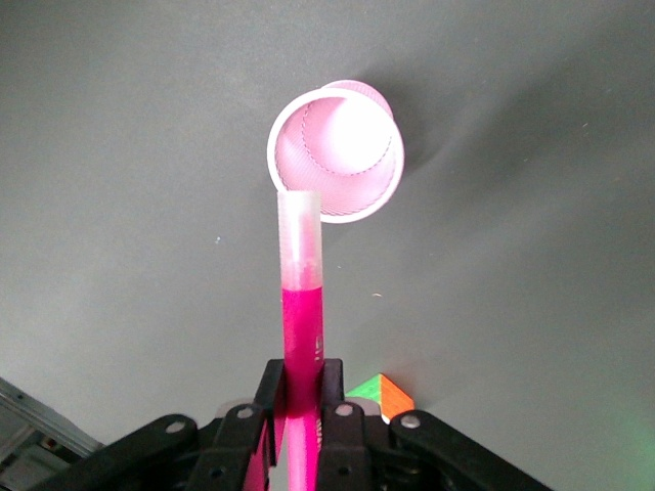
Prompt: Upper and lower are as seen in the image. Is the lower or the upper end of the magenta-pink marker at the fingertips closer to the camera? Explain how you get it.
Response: Ends: lower (304, 490); upper (300, 191)
Axis, upper to lower (right, down, forward): [0.00, 0.99, 0.16]
Result: The upper end

